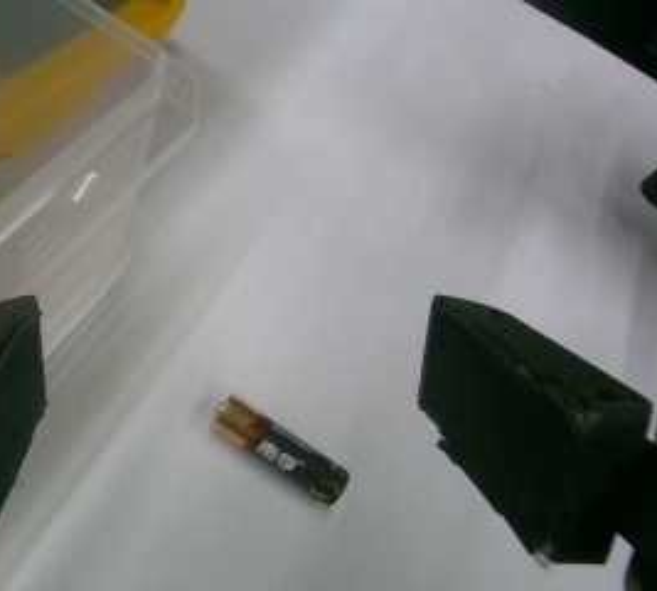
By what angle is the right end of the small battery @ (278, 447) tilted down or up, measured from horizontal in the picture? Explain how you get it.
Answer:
Ends: right (343, 489); left (217, 408)
Result: Down by 33 deg
